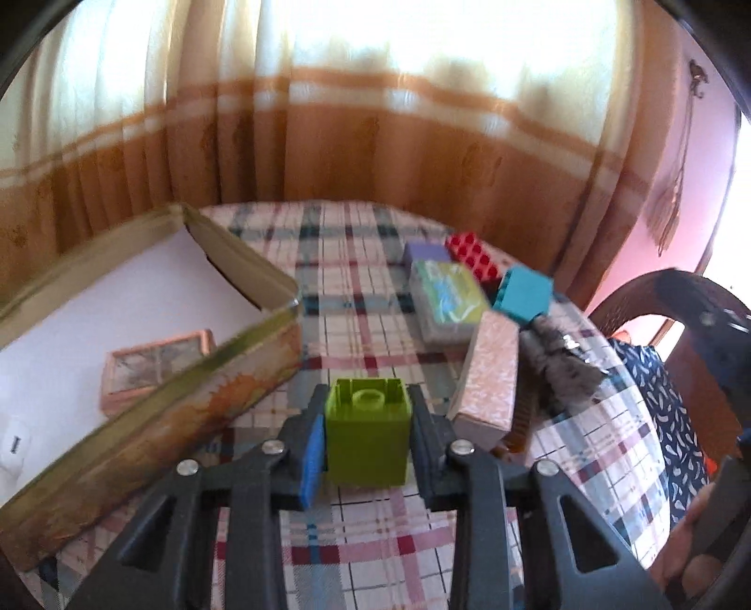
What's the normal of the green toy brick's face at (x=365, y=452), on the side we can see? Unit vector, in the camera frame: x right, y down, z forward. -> [-0.01, 0.23, -0.97]
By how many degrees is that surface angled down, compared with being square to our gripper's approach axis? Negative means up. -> 1
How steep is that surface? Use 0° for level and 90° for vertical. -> 63°
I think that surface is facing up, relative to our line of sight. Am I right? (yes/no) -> no
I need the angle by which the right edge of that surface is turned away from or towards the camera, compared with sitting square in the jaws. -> towards by 3°
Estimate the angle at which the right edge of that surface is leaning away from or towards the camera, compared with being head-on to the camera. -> towards by 3°
